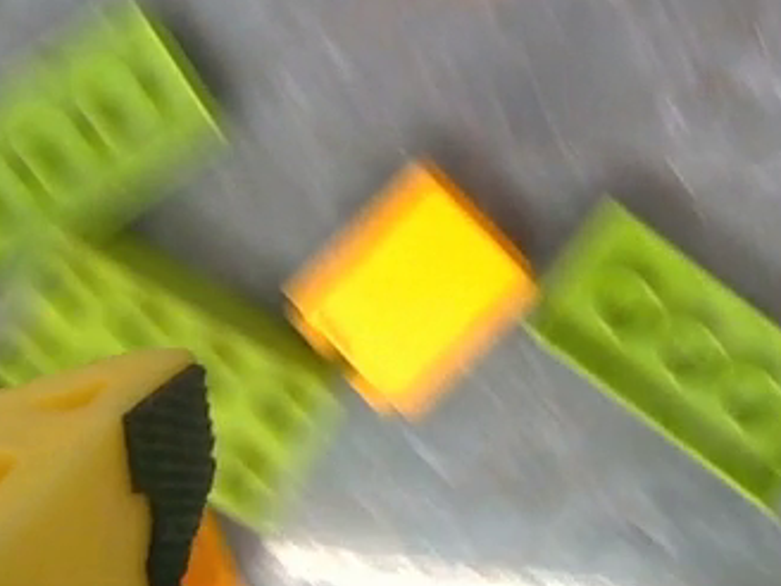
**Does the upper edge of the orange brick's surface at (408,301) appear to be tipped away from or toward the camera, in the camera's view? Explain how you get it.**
Normal (right, down, forward): x=-0.14, y=0.26, z=-0.96
Result: toward

